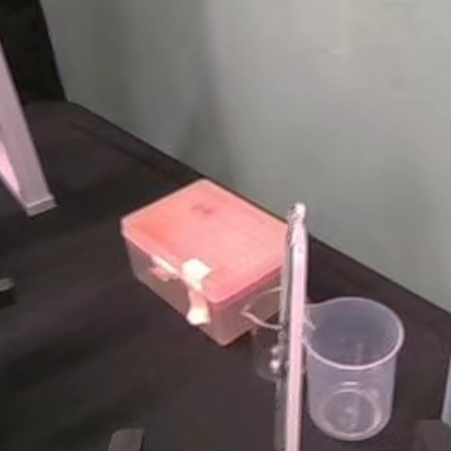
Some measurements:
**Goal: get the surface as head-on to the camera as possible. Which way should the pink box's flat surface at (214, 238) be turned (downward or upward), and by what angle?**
Turn it 52° downward.

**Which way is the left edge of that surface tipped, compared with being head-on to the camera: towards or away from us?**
Away from us.

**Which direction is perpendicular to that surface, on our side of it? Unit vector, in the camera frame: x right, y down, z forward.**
[-0.10, -0.80, -0.60]

